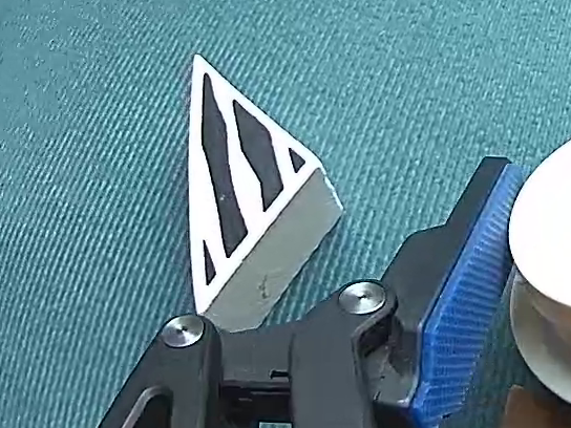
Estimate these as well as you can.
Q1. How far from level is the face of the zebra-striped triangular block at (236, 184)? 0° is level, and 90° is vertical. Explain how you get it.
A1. Normal (right, down, forward): x=-0.26, y=-0.33, z=-0.91
Up: x=-0.26, y=-0.33, z=-0.91
Result: 0°

